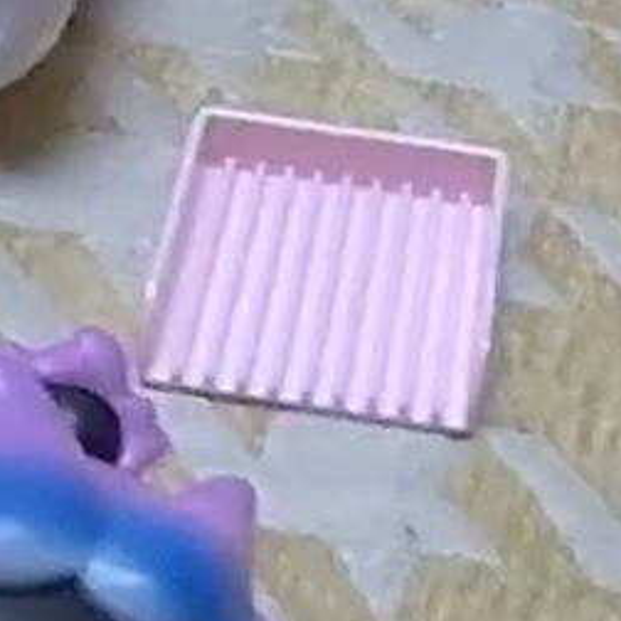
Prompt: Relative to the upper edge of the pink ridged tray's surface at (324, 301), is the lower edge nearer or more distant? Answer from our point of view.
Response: Nearer.

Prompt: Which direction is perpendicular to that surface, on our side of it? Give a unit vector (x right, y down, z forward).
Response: [0.08, -0.68, -0.73]

